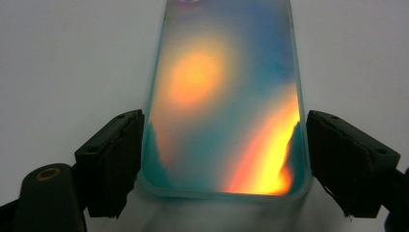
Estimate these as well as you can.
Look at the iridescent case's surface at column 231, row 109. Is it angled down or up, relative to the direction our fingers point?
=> up
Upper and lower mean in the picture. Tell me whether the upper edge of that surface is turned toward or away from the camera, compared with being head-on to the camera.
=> away
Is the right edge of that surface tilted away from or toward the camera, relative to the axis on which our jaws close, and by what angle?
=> 2 degrees toward
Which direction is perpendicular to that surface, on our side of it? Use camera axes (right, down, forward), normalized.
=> [-0.04, -0.36, -0.93]
